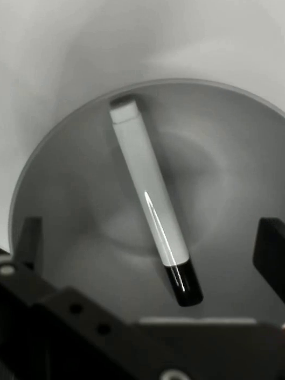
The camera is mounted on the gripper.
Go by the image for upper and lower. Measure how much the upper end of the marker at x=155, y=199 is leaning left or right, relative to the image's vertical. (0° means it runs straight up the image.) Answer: left by 19 degrees
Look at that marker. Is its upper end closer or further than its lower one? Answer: closer
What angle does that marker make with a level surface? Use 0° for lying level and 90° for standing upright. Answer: 1 degree
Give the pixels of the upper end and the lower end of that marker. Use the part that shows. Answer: x=119, y=98 and x=192, y=305
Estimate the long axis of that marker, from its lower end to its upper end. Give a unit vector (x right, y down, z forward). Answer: [-0.31, -0.86, -0.40]
